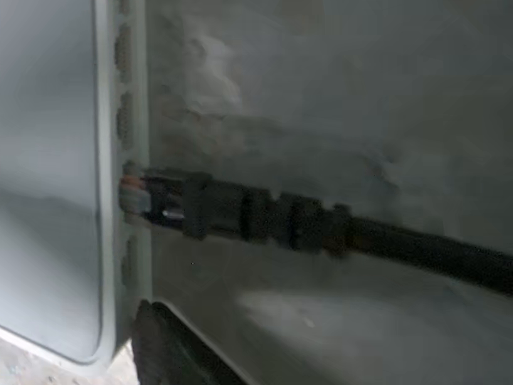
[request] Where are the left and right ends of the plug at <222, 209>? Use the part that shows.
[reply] <120, 186> and <351, 237>
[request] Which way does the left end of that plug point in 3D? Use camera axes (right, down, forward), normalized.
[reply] x=-0.98, y=-0.15, z=-0.12
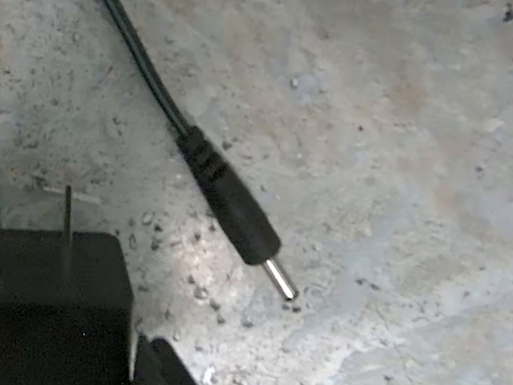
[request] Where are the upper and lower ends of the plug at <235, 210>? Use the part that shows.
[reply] <184, 130> and <292, 299>
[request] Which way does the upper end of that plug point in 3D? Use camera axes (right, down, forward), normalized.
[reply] x=-0.46, y=-0.75, z=-0.49
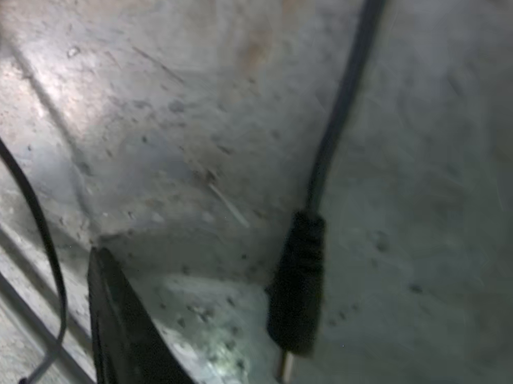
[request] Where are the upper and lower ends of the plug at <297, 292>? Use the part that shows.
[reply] <310, 211> and <283, 383>
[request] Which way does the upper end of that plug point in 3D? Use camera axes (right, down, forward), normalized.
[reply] x=0.18, y=-0.91, z=-0.38
